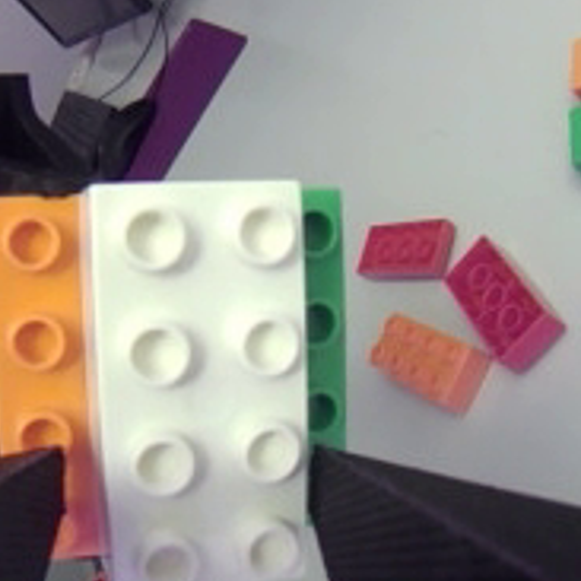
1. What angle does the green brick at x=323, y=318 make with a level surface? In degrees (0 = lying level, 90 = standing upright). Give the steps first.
Ends: lower x=325, y=449; upper x=318, y=188
Axis, upper to lower (right, down, forward): [0.03, 1.00, 0.01]
Up: [-0.75, -0.38, -0.54]
Result: 24°
